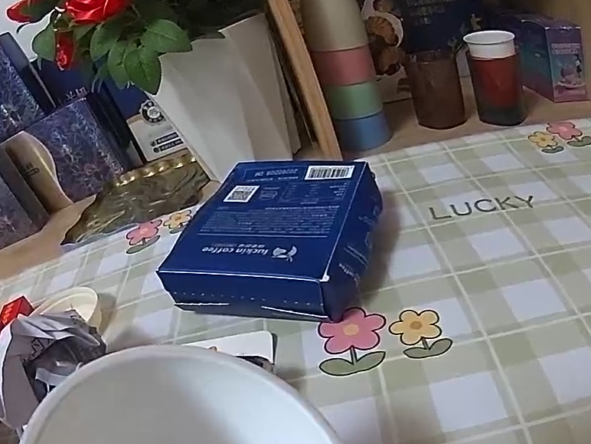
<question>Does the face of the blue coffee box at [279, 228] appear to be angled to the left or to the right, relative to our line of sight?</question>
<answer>left</answer>
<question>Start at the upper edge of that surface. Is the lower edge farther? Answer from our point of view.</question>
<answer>no</answer>
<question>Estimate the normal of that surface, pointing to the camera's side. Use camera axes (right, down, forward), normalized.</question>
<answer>x=-0.18, y=-0.85, z=-0.50</answer>
